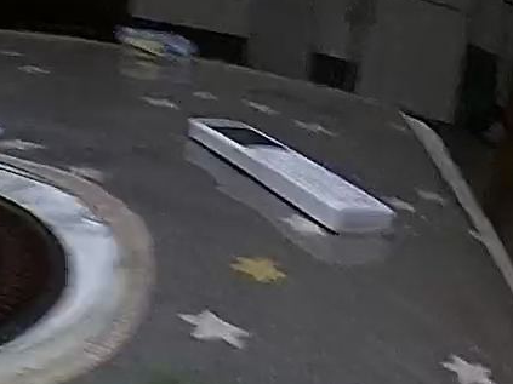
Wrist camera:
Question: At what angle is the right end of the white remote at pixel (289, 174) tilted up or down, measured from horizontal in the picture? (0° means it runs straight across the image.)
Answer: 31° down.

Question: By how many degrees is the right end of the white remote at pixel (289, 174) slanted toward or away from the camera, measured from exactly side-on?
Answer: 48° toward the camera.

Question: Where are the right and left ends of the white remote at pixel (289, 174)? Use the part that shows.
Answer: (385, 235) and (190, 118)

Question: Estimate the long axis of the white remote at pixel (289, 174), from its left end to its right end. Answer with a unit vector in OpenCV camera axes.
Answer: x=0.57, y=0.36, z=-0.74

